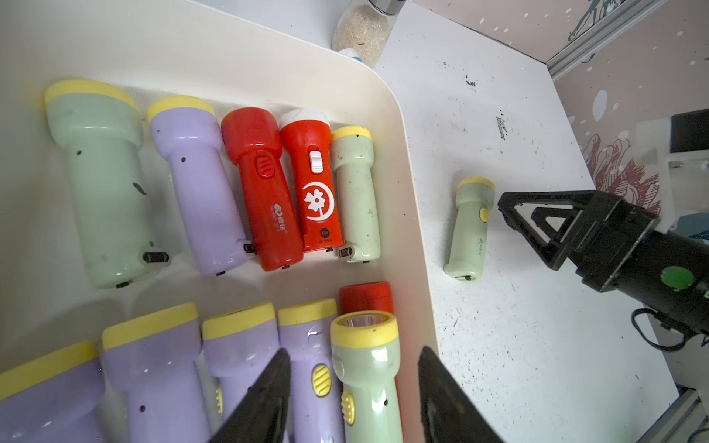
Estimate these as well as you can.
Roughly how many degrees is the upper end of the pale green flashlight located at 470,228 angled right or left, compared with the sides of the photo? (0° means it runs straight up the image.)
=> right by 6°
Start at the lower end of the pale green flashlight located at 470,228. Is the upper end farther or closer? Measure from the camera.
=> farther
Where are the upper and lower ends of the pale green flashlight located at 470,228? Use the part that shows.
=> 475,176 and 465,281
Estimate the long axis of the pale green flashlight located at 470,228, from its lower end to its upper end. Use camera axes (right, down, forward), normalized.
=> (0.29, -0.87, 0.40)
